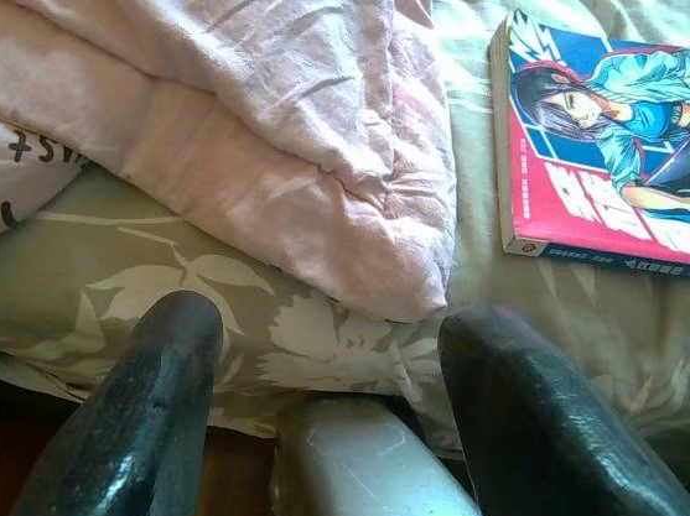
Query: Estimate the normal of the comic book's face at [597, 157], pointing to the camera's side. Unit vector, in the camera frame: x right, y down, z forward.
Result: x=0.20, y=-0.41, z=-0.89
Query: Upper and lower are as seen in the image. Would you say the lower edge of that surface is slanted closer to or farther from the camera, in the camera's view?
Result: Closer
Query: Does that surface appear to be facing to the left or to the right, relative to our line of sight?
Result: Right
